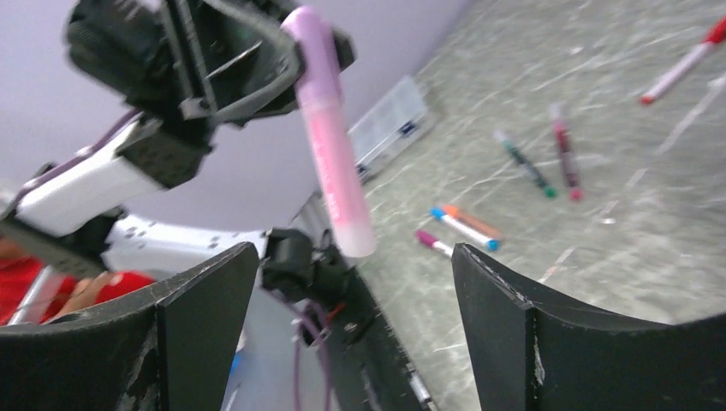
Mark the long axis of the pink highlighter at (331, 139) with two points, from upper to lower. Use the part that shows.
(304, 6) and (355, 258)

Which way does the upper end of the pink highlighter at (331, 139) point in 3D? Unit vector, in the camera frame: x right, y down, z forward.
(-0.19, -0.97, -0.18)

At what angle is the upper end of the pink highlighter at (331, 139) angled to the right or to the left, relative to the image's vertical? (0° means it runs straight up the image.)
To the left by 11 degrees

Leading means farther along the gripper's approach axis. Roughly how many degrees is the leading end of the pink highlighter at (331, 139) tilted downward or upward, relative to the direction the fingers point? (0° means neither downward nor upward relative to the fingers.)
Upward by 51 degrees

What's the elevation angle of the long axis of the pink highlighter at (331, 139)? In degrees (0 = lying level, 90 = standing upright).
43 degrees

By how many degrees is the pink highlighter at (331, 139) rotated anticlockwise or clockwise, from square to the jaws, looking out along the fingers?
Anticlockwise by 13 degrees

